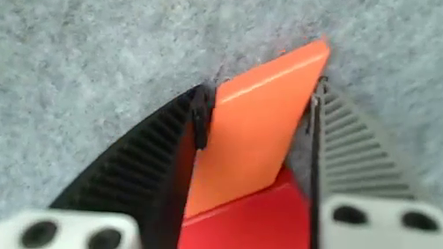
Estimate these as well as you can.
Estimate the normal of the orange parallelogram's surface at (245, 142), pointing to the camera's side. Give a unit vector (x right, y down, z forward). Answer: [0.01, 0.57, -0.82]
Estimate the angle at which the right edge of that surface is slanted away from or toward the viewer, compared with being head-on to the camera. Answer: Away by 5 degrees
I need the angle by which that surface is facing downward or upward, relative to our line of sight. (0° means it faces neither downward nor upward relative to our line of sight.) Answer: Down by 37 degrees
